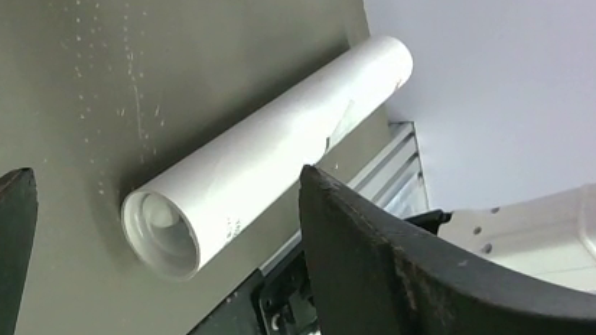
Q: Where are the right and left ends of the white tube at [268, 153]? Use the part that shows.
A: [401, 43] and [140, 258]
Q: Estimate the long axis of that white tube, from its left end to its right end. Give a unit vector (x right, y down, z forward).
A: [0.47, -0.44, 0.77]
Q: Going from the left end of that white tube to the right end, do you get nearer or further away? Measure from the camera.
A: further away
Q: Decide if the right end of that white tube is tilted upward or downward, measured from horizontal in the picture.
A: upward
